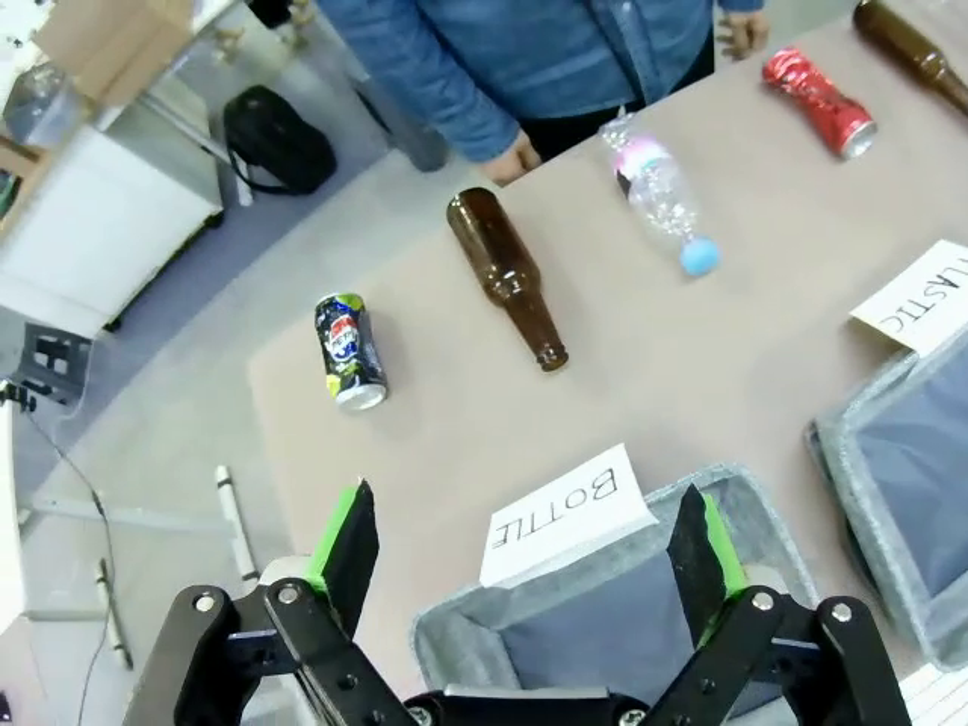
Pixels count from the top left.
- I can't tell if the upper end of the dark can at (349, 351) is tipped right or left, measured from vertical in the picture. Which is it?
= Left
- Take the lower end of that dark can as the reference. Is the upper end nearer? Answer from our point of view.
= No
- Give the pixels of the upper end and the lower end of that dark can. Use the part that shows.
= (336, 293) and (363, 410)
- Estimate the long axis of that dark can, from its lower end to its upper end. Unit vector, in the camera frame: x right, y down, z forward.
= x=-0.30, y=-0.89, z=0.36
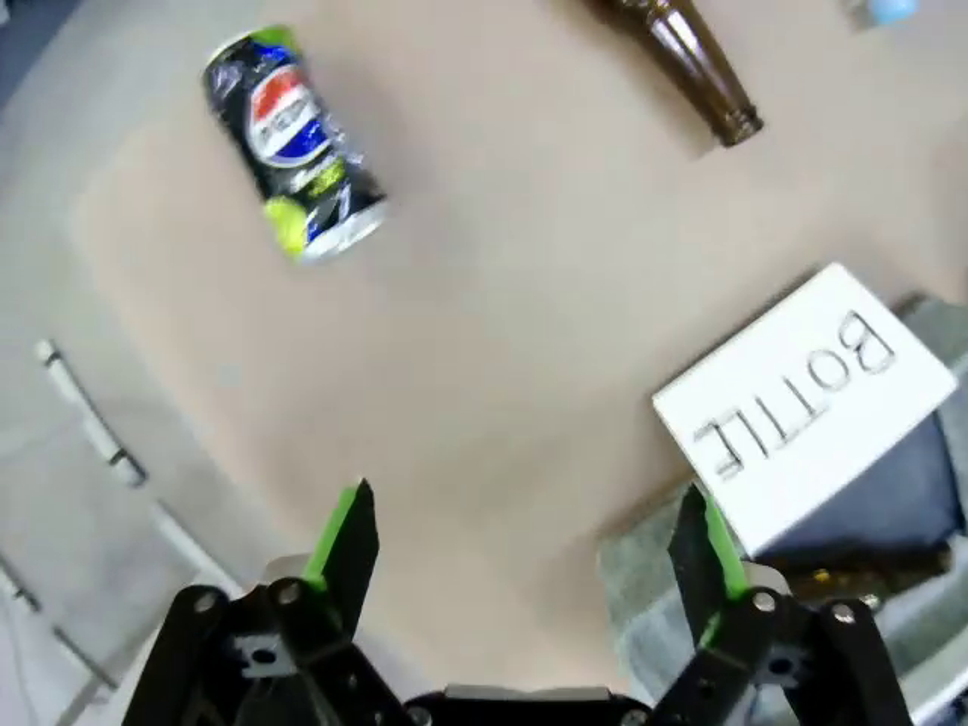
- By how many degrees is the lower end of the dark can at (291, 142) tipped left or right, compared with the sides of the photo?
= Right by 29°
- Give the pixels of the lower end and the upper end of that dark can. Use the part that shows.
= (349, 247) and (235, 38)
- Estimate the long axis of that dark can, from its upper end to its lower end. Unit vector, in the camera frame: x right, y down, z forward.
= x=0.49, y=0.85, z=0.19
